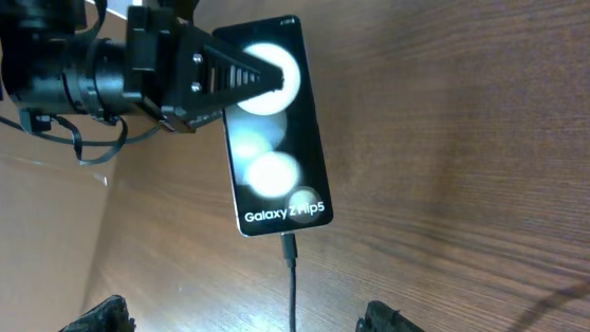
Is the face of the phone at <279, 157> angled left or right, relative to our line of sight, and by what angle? 5 degrees right
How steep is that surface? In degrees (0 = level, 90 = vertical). 53 degrees
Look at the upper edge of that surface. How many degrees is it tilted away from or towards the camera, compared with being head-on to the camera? 8 degrees away
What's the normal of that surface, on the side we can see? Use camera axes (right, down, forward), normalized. [0.14, -0.12, -0.98]
